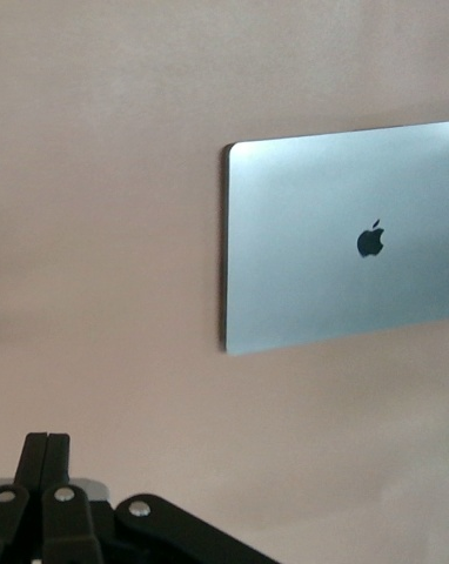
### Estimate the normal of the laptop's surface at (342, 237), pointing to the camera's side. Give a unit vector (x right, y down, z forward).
(0.45, 0.30, -0.84)

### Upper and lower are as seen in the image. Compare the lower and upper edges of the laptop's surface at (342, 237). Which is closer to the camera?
upper

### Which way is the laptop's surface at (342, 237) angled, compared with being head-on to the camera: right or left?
right

